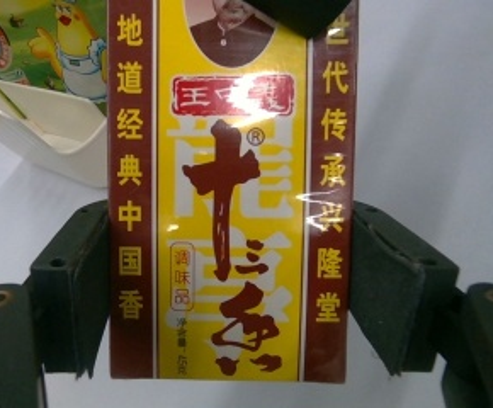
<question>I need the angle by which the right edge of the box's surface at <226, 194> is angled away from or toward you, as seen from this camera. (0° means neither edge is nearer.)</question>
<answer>Away from me by 3°.</answer>
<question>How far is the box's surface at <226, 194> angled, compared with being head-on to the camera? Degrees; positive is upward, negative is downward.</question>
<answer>-3</answer>
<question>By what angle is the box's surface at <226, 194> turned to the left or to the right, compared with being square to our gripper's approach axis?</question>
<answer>To the left by 3°.</answer>
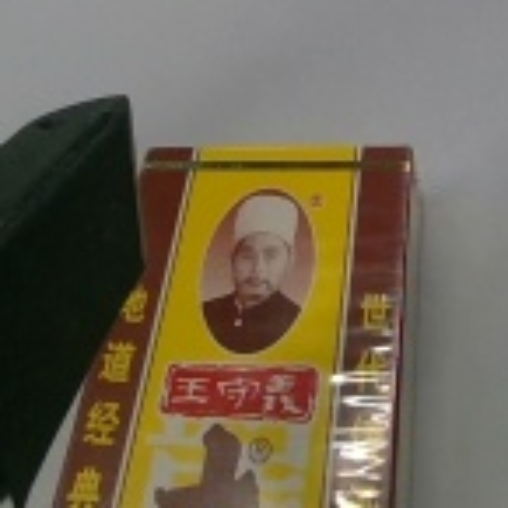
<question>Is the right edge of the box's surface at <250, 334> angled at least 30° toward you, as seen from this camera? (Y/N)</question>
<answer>N</answer>
